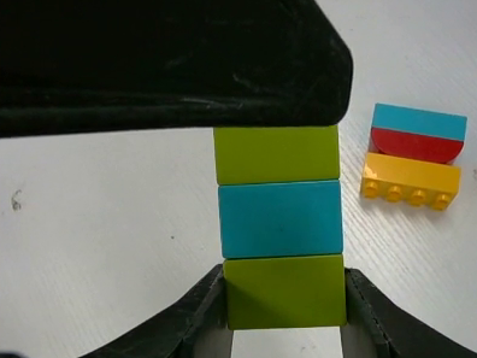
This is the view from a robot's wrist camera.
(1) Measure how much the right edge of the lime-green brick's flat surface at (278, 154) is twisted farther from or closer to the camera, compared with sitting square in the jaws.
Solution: 2 degrees closer to the camera
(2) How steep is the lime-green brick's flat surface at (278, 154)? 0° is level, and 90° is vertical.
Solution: 25 degrees
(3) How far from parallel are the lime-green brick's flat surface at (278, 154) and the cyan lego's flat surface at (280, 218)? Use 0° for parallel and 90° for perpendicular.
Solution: 1 degree
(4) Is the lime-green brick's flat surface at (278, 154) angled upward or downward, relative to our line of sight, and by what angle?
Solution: 1 degree downward
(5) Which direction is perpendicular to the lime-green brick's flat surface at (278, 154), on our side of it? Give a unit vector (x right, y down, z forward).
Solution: (-0.15, 0.07, -0.99)
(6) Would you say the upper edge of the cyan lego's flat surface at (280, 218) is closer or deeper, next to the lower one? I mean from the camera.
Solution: Closer
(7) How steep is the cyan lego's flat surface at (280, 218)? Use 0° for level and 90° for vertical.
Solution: 26 degrees
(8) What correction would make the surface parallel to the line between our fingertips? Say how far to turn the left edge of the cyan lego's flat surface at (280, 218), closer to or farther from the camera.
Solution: Turn it 3 degrees closer to the camera
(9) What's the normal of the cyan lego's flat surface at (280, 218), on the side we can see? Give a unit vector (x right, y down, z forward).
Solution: (-0.17, 0.08, -0.98)
